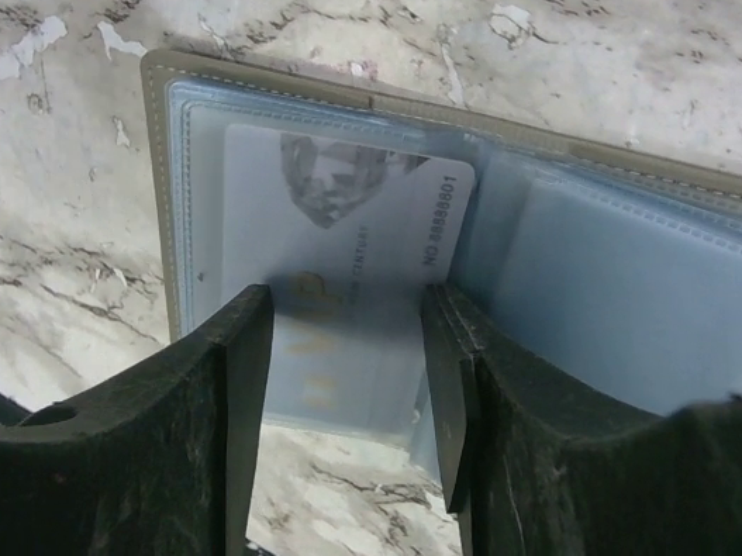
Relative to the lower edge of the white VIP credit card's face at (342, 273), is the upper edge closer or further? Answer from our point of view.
closer

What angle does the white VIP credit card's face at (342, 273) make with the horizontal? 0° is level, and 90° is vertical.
14 degrees

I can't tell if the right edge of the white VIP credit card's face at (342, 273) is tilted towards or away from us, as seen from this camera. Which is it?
towards

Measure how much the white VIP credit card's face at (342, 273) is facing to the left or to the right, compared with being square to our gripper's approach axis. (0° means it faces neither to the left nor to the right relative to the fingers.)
8 degrees left

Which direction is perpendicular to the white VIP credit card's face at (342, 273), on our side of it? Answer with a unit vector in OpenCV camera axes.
[-0.12, 0.59, -0.80]

